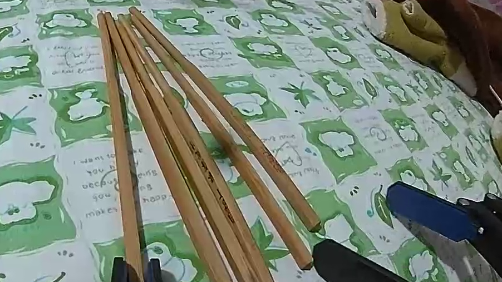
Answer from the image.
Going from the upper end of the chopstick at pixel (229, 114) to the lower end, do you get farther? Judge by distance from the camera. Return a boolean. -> False
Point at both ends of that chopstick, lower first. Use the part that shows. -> (318, 229) and (130, 8)
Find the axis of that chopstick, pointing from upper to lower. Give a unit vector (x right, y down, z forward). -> [0.58, 0.71, -0.41]
